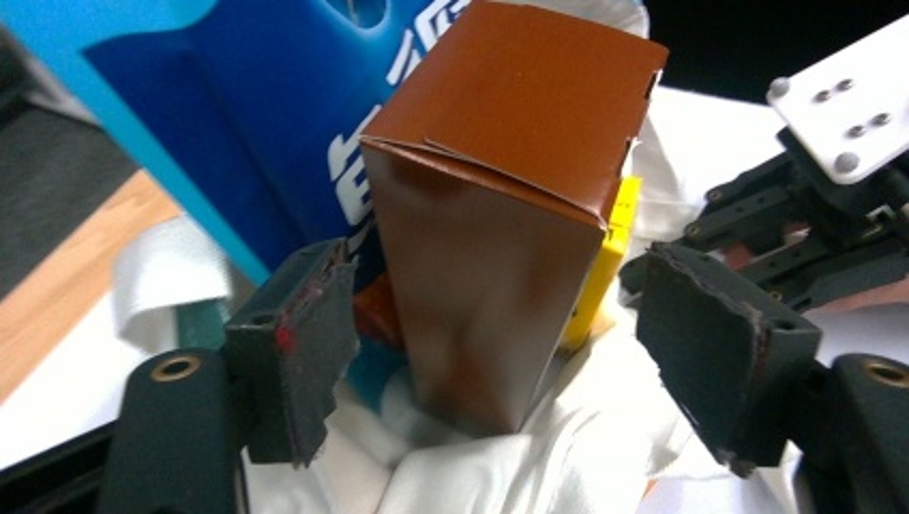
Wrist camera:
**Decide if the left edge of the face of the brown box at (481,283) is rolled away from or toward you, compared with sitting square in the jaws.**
Away from me.

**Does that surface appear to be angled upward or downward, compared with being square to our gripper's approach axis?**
Downward.

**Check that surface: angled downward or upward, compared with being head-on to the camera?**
Downward.

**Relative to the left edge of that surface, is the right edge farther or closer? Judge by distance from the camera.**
Closer.

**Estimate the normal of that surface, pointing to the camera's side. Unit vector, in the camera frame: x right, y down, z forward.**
x=-0.42, y=0.73, z=-0.54

